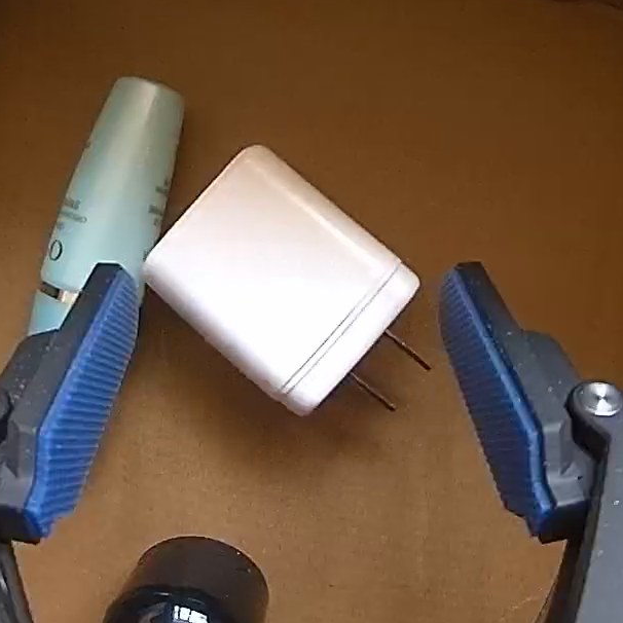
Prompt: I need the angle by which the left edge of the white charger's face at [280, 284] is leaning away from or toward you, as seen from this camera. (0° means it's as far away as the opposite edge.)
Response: 4 degrees away

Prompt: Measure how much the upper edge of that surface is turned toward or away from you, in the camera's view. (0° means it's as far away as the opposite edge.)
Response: 1 degree toward

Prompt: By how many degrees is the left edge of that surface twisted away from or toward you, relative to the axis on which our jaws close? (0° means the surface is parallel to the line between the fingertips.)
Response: 3 degrees away

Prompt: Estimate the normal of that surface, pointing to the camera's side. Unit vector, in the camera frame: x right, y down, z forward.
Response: x=-0.01, y=0.06, z=-1.00

